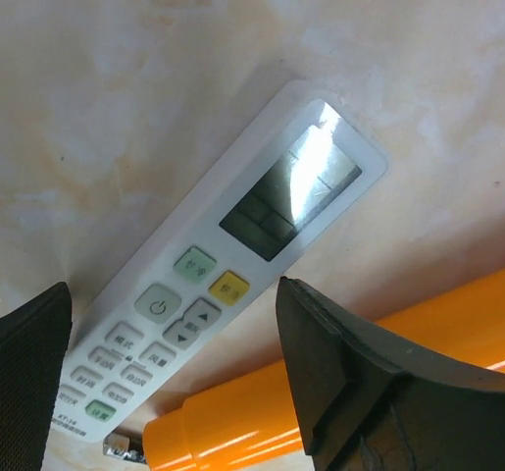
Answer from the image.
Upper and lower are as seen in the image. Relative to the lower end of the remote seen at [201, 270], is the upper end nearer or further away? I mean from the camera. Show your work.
Ends: upper [347, 117]; lower [51, 426]
Axis, lower to upper (right, down, forward): (0.68, -0.70, -0.22)
Result: Nearer
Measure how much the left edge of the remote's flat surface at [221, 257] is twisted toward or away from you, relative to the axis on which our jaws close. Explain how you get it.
Normal (right, down, forward): (0.21, 0.47, -0.86)
Line between the fingertips: (0.99, 0.00, 0.17)
Result: 3° toward
